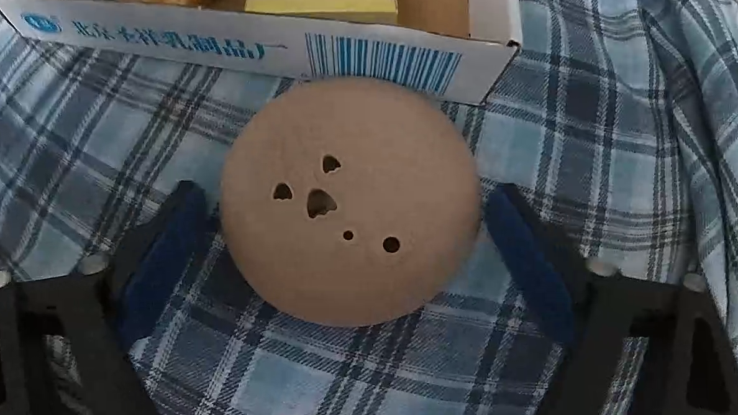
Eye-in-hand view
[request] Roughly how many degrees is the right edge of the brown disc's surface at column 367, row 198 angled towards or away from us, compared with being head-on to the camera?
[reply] Away by 1°
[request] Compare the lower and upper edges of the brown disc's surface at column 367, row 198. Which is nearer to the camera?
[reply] Lower
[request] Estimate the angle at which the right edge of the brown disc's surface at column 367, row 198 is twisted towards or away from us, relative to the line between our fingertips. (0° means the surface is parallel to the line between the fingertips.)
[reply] Towards by 2°
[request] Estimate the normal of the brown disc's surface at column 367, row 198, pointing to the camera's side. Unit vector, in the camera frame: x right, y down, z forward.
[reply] x=0.02, y=-0.20, z=-0.98
